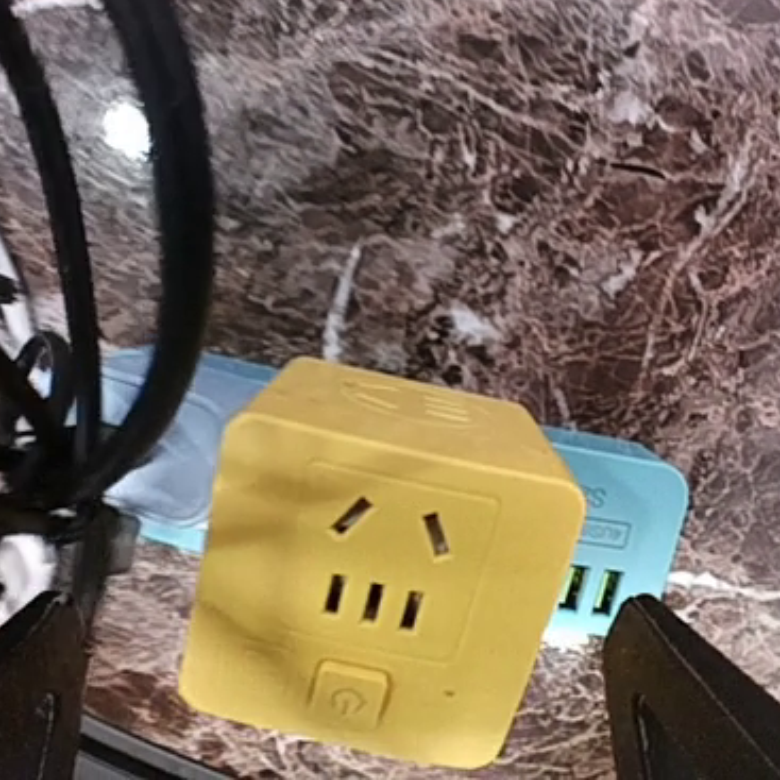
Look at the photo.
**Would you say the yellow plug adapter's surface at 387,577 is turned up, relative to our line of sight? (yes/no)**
no

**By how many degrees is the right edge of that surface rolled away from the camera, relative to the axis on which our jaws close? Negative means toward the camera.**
-4

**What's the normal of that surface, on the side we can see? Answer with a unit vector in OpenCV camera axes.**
[-0.03, 0.14, -0.99]

